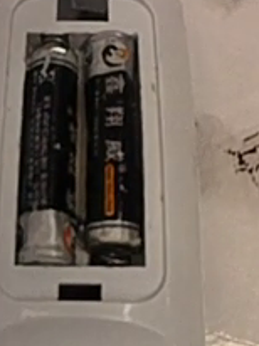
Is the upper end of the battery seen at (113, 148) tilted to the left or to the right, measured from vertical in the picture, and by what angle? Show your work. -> Ends: upper (108, 32); lower (116, 264)
Result: left by 2°
